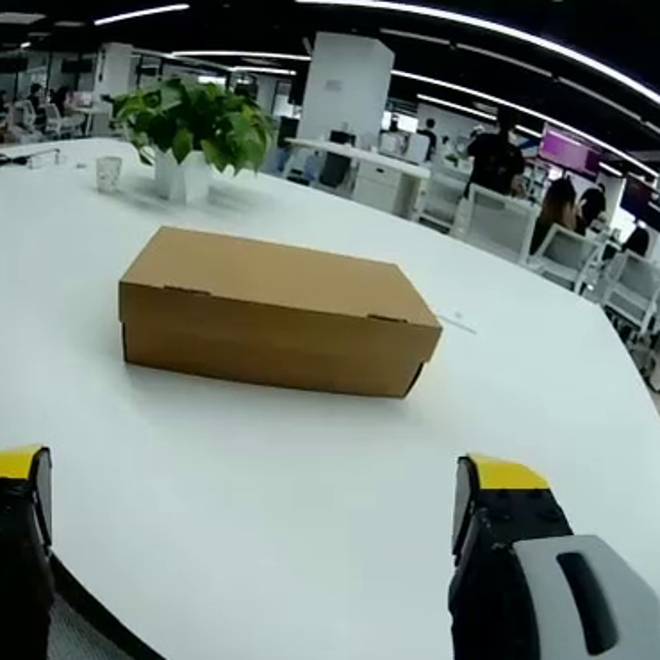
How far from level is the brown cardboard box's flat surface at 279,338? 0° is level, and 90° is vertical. 88°
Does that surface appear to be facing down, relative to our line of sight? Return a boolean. true
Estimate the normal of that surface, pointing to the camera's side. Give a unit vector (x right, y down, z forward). [0.14, 0.57, -0.81]
